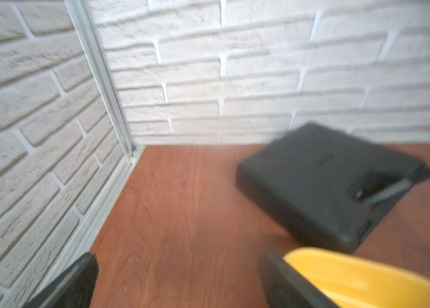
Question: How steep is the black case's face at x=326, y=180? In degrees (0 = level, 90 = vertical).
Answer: 4 deg

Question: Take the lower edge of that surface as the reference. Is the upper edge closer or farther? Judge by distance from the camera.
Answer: farther

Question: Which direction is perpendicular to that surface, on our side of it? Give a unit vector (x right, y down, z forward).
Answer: (0.03, -0.82, -0.58)

